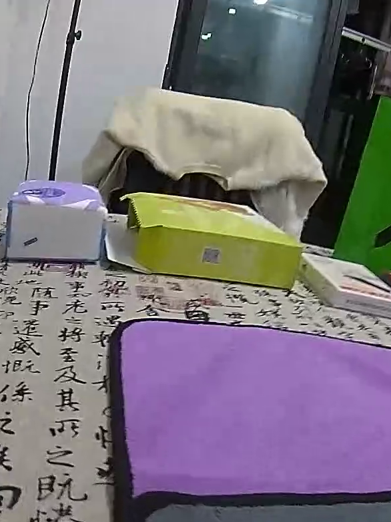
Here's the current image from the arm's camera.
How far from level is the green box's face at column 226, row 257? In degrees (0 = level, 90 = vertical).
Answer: 88°
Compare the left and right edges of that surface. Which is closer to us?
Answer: the left edge
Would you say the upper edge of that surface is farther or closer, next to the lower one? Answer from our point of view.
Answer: closer
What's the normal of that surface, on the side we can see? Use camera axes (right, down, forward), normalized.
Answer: [0.19, 0.27, -0.94]
